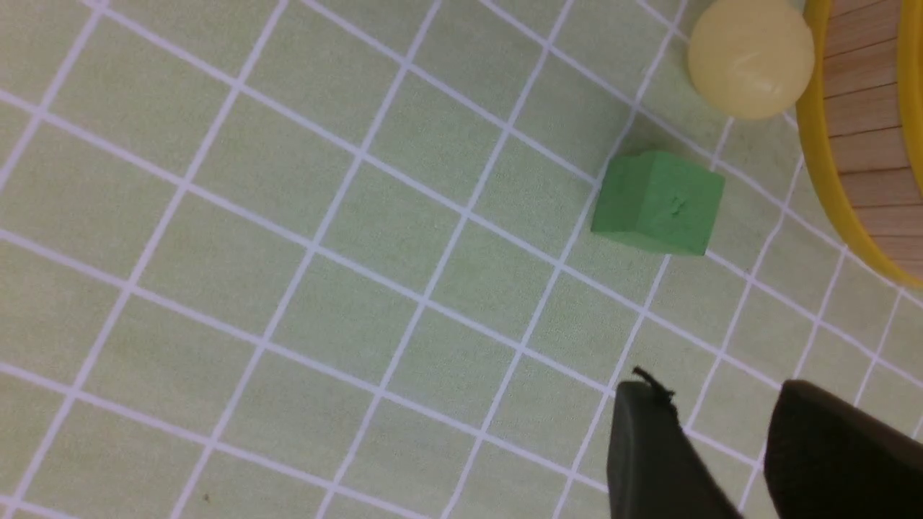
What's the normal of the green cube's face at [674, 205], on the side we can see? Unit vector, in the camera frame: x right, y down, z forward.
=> (0.35, 0.02, -0.94)
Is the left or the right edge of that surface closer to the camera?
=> the left edge
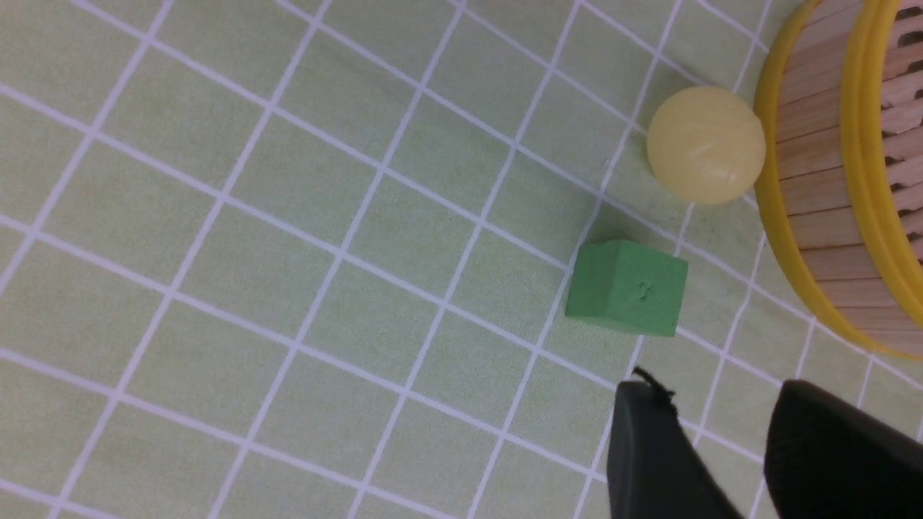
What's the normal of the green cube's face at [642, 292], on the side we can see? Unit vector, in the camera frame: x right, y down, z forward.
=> (0.36, -0.09, -0.93)
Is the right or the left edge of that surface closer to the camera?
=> the left edge
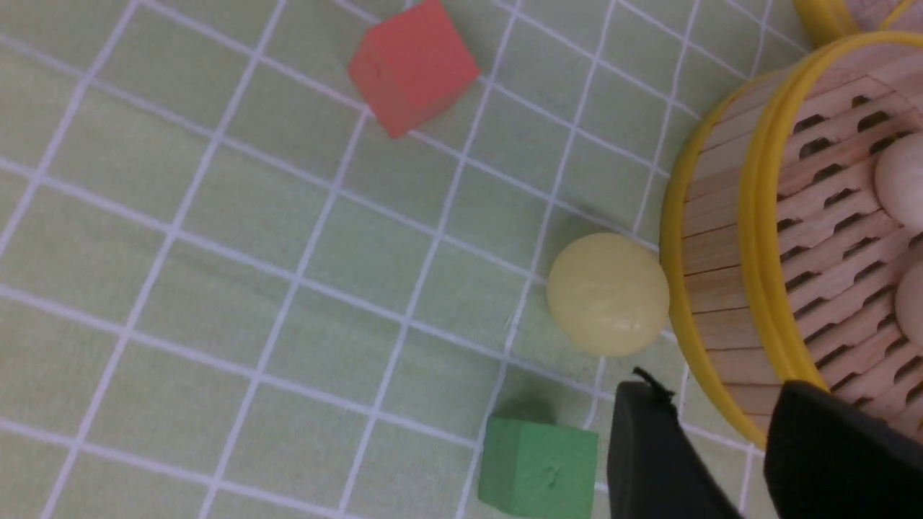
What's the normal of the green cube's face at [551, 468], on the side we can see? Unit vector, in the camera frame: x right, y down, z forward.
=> (0.37, -0.20, -0.91)
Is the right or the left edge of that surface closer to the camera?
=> the left edge
